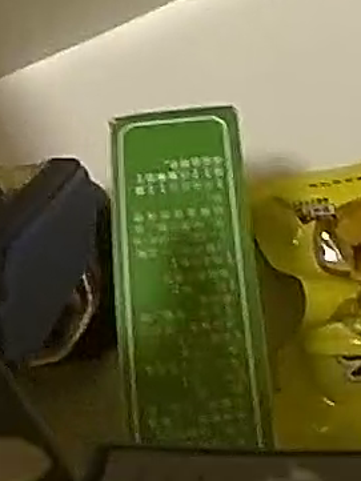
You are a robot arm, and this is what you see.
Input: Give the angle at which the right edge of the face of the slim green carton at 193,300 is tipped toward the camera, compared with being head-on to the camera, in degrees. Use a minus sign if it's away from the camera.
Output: 2
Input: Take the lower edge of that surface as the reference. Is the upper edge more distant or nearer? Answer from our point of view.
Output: More distant.
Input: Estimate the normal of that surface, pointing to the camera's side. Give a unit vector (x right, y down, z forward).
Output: x=-0.05, y=-0.37, z=-0.93
